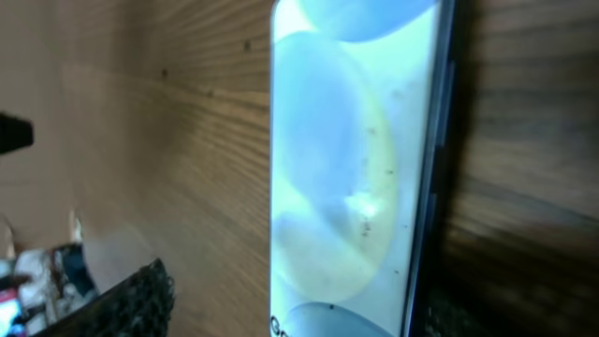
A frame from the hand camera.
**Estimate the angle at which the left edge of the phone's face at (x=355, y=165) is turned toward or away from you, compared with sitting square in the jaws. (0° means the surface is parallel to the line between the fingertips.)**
46 degrees away

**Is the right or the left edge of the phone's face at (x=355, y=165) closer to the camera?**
right

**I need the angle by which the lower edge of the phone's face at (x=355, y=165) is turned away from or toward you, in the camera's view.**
9 degrees away

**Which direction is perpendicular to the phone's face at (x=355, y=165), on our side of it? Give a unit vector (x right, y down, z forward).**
x=-0.72, y=0.13, z=-0.68

